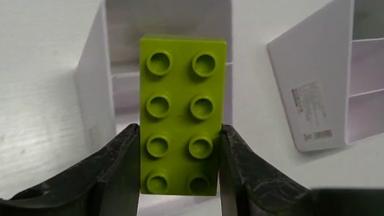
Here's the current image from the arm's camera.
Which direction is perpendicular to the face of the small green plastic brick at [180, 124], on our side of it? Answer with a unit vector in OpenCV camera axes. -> (0.03, 0.20, -0.98)
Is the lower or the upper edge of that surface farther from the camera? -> Lower.
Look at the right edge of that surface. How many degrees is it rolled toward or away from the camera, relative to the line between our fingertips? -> 2 degrees away.
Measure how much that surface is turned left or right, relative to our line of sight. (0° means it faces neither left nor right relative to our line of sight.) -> 0 degrees.
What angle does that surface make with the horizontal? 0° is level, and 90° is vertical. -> 35 degrees.
